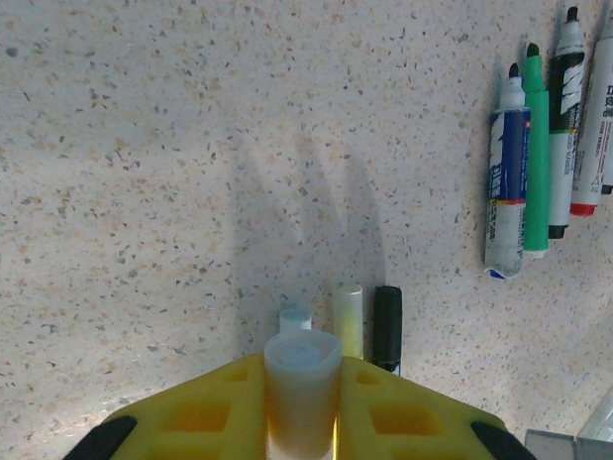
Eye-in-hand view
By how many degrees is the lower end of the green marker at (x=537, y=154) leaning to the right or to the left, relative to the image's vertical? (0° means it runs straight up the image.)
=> 0°
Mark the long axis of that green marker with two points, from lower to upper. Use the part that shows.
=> (x=538, y=257) and (x=536, y=42)
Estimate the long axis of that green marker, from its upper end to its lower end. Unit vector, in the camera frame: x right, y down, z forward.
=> [0.14, 0.97, 0.20]
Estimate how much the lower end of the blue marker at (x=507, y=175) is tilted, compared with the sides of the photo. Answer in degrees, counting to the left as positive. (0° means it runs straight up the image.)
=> 3
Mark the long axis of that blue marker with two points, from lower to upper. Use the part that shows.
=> (x=501, y=278) and (x=513, y=63)
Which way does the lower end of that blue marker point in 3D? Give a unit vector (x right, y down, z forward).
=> [0.02, 0.99, 0.14]
